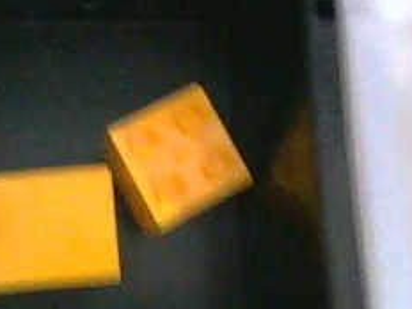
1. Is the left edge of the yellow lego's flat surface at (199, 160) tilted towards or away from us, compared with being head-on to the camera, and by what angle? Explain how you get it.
Normal (right, down, forward): x=0.19, y=-0.15, z=-0.97
Result: 10 degrees towards us
